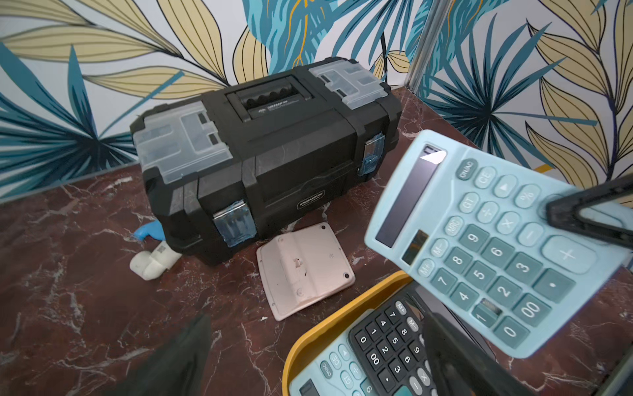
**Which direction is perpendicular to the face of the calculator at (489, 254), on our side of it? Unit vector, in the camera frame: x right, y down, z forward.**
x=-0.65, y=-0.01, z=-0.76

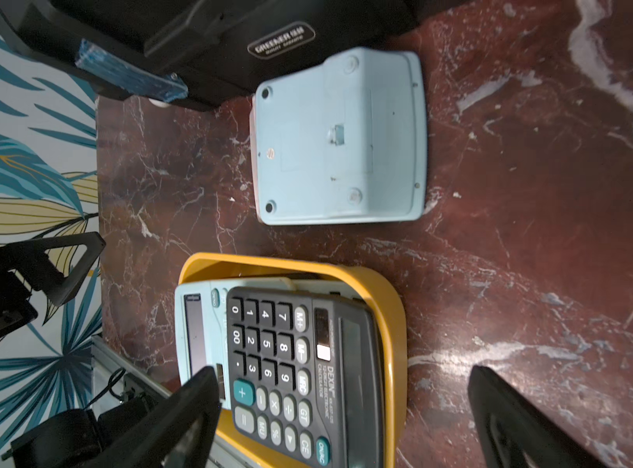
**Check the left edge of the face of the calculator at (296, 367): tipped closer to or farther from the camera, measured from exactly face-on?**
Farther.

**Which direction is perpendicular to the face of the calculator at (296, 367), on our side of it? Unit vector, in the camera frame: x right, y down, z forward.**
x=-0.55, y=0.04, z=-0.83

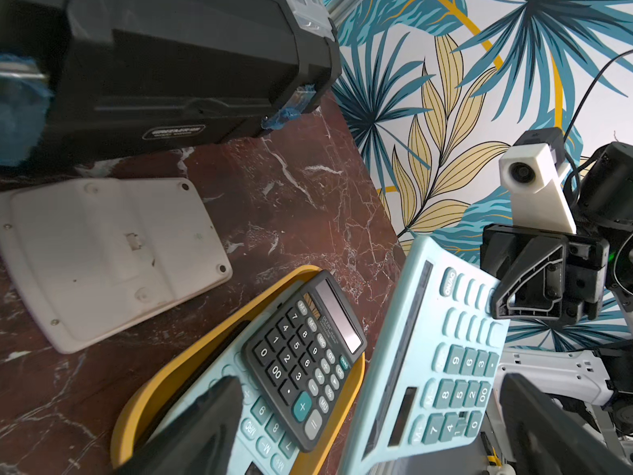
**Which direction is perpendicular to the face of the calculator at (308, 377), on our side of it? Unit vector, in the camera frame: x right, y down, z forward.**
x=0.73, y=-0.37, z=-0.57

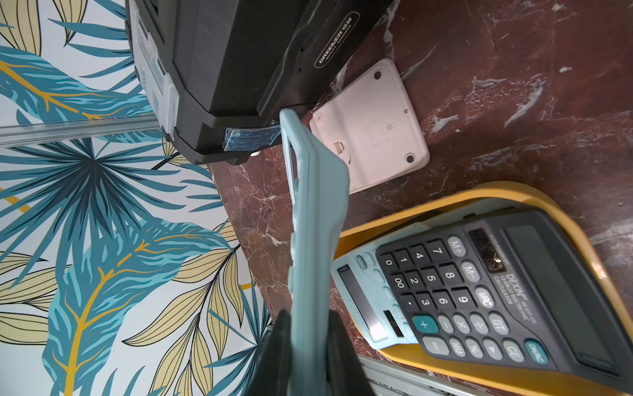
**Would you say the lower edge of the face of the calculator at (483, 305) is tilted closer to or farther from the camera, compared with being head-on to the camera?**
Farther.

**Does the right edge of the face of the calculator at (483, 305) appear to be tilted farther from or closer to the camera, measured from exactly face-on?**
Closer.

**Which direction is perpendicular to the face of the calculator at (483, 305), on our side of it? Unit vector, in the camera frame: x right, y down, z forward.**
x=-0.64, y=0.28, z=-0.71

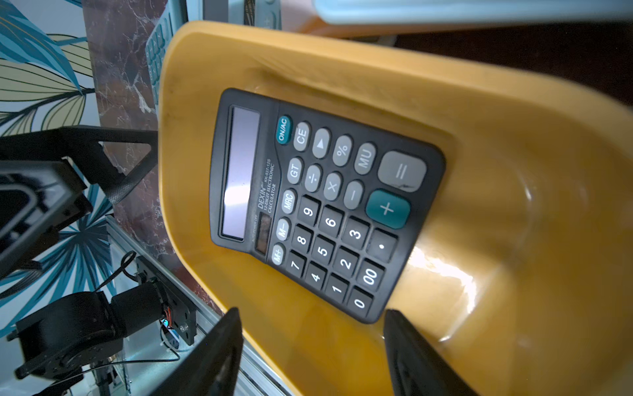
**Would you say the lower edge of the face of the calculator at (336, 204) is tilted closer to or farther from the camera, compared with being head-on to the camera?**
Farther.

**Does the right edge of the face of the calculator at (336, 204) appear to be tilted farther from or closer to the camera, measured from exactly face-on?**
Closer.

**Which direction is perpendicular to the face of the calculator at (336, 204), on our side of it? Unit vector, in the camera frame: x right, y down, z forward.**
x=-0.41, y=0.23, z=-0.88

